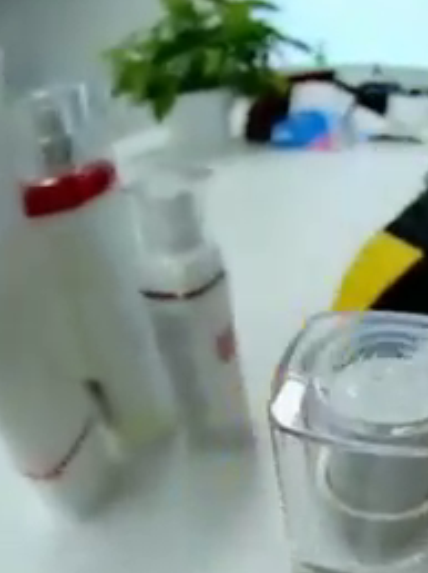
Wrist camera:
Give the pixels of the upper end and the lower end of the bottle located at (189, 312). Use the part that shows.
(162, 176) and (225, 449)

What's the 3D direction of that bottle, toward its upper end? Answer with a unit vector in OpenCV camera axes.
[-0.19, -0.91, -0.37]

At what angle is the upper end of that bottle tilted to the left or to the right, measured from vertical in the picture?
13 degrees left.

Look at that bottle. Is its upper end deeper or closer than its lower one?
Closer.

